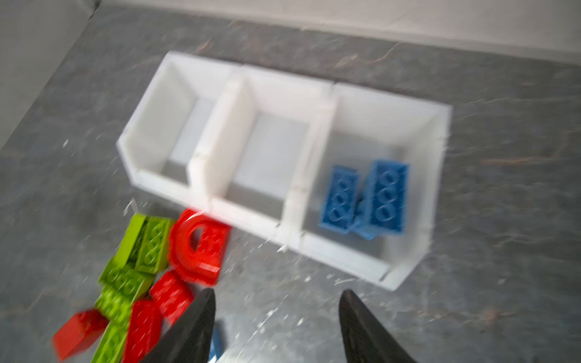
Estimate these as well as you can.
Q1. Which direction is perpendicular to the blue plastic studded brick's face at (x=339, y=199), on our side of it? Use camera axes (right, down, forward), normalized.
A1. (-0.09, -0.26, -0.96)

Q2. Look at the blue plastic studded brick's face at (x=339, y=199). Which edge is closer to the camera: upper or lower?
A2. lower

